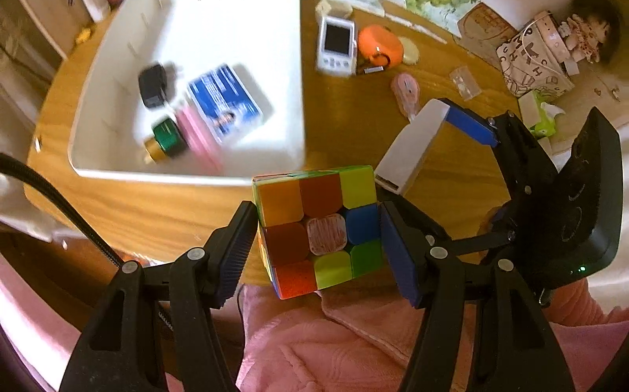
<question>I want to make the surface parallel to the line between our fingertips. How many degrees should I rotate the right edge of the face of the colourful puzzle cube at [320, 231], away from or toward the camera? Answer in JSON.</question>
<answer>{"turn": "toward", "degrees": 17}</answer>
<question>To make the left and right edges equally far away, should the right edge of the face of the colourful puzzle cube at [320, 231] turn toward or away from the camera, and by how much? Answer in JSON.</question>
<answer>{"turn": "toward", "degrees": 20}</answer>
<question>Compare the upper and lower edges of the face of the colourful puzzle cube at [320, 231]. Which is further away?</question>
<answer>The lower edge.</answer>
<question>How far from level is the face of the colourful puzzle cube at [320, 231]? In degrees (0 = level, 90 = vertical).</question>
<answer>12°.</answer>
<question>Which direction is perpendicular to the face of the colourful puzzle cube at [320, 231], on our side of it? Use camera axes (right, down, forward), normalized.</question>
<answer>[0.30, 0.13, -0.94]</answer>
